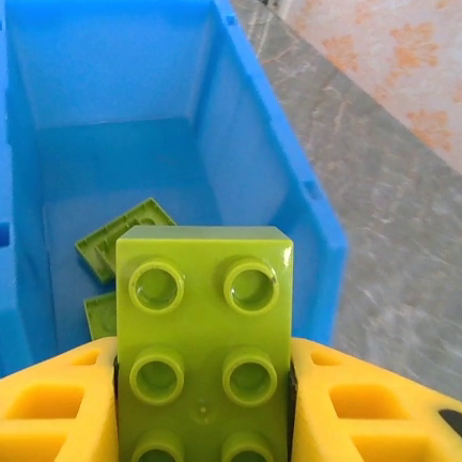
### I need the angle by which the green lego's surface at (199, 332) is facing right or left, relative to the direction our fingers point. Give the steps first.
Normal (right, down, forward): [0.08, 0.09, -0.99]
Fingers: [-0.05, -0.49, 0.87]
Result: Right by 2°.

